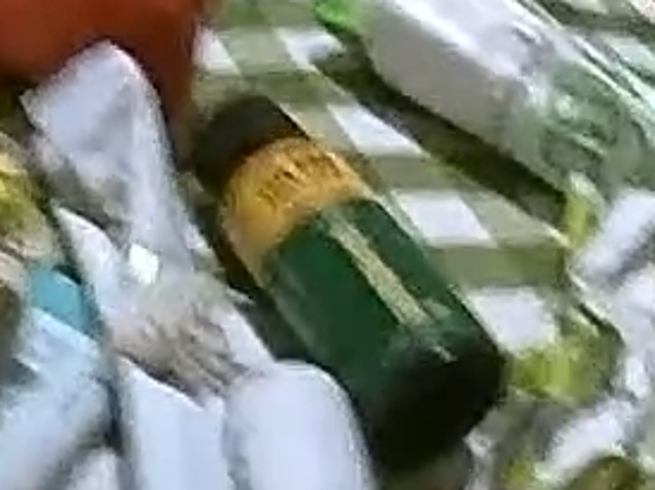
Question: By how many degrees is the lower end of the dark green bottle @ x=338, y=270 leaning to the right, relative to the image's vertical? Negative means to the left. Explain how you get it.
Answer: Ends: lower x=470, y=441; upper x=200, y=103
Result: 39

